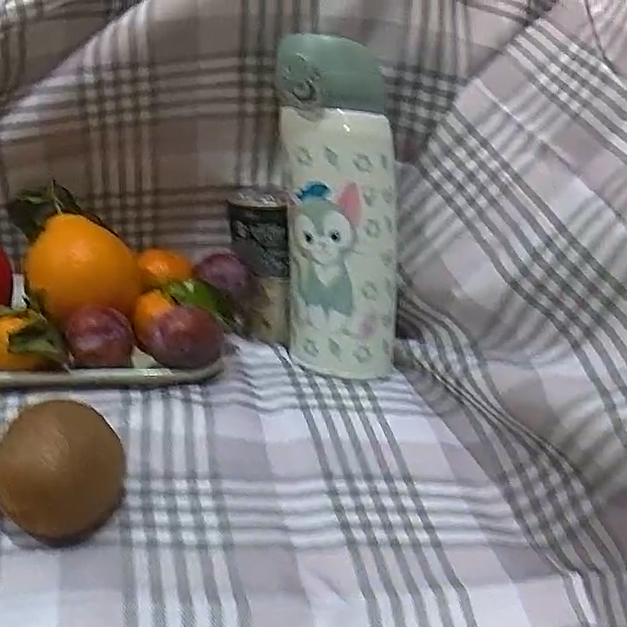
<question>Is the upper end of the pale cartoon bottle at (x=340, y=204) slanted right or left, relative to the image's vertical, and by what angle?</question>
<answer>left by 4°</answer>
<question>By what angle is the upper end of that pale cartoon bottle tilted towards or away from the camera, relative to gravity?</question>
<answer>away by 11°</answer>
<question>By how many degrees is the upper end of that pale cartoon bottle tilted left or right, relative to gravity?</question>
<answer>left by 6°</answer>
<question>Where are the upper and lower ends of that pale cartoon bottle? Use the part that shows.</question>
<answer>(x=317, y=34) and (x=343, y=378)</answer>
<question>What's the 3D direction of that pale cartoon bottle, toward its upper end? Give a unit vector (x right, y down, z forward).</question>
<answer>x=0.04, y=-0.97, z=-0.24</answer>
